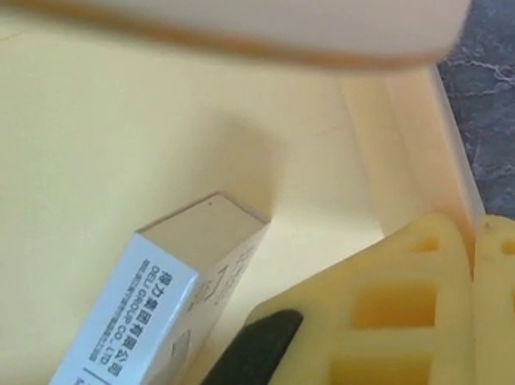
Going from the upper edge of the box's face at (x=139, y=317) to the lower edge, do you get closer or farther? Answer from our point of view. farther
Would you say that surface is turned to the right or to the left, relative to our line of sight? to the left
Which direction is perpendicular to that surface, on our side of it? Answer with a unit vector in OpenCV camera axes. [-0.35, 0.20, -0.91]
